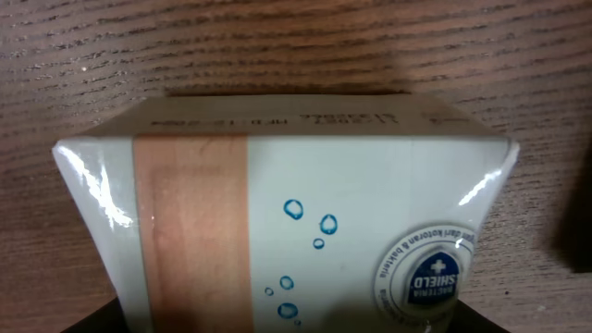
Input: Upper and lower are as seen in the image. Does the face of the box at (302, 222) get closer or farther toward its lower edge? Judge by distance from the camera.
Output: farther
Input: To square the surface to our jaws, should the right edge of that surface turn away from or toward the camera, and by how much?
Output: 0 deg
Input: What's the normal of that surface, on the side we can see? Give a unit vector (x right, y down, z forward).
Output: [0.00, 0.30, -0.95]
